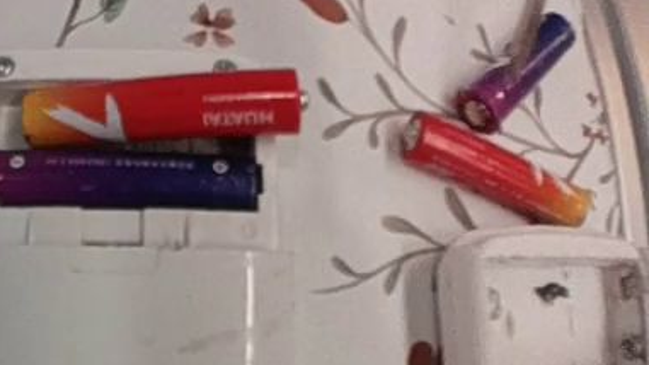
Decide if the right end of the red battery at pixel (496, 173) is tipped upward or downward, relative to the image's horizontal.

down

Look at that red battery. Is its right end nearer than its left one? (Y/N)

N

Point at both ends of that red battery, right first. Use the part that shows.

(586, 219) and (404, 132)

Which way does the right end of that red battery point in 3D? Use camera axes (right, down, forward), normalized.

[0.93, 0.32, 0.19]

